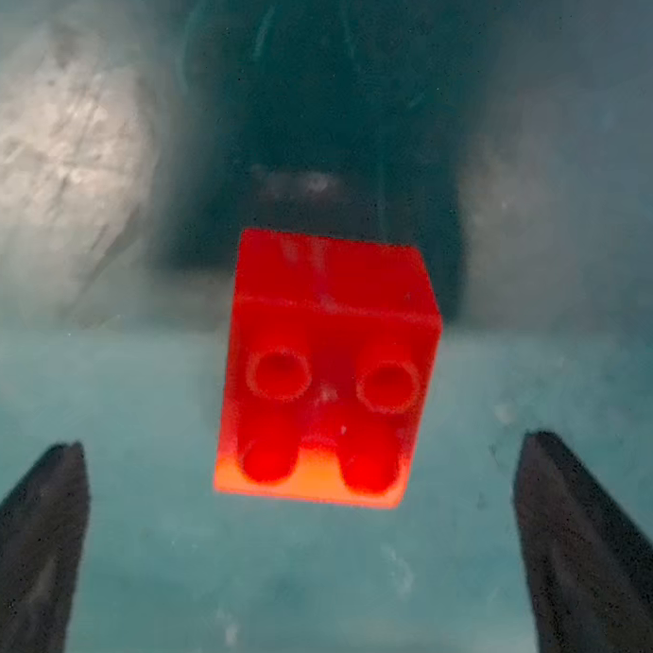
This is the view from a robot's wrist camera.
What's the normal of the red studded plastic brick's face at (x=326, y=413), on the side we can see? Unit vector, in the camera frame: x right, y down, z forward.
[0.06, 0.53, -0.85]

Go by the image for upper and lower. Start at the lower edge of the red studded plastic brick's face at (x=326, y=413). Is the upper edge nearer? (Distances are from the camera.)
yes

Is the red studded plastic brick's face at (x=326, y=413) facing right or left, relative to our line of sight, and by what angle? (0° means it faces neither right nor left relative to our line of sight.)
right by 4 deg

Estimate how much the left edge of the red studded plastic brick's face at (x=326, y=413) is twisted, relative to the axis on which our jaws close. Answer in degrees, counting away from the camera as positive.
1

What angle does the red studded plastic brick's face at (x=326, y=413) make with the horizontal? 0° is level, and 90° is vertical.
6 deg

